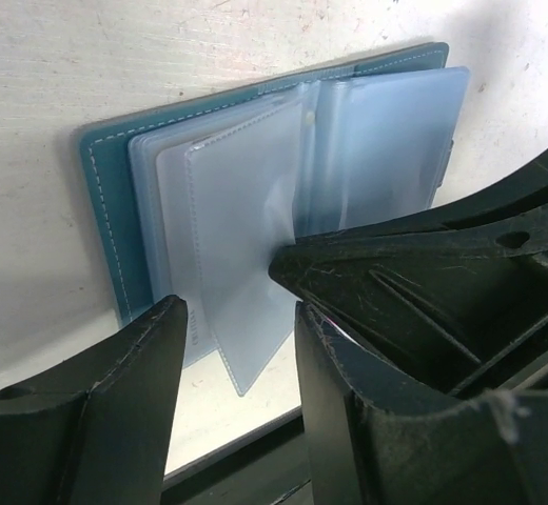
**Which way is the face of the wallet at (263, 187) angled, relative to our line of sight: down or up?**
down

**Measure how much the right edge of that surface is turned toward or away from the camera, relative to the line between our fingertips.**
away by 35 degrees

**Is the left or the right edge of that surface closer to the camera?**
left

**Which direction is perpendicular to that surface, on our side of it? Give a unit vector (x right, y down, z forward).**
[0.59, 0.46, -0.66]

